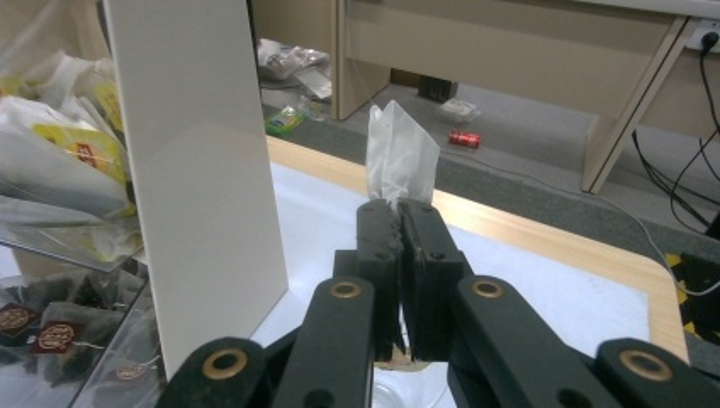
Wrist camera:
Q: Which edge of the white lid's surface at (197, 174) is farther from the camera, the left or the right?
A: the right edge
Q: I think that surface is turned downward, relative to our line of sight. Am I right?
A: yes
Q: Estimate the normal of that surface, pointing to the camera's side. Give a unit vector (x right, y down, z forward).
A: (0.90, 0.30, -0.32)
